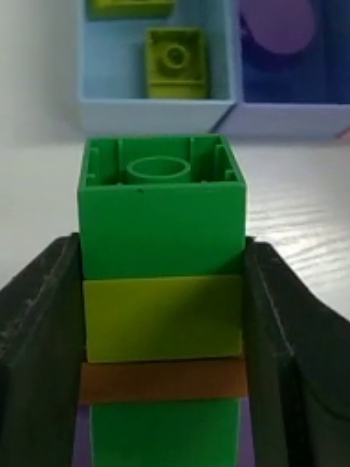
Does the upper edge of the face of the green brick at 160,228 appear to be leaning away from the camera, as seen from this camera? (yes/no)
no
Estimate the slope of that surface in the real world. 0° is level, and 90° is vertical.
30 deg
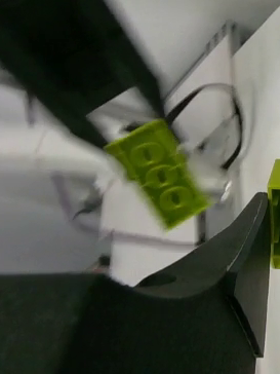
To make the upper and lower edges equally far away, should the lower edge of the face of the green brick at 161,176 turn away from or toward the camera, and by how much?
turn it toward the camera by 5 deg
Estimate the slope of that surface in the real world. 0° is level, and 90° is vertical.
66 deg
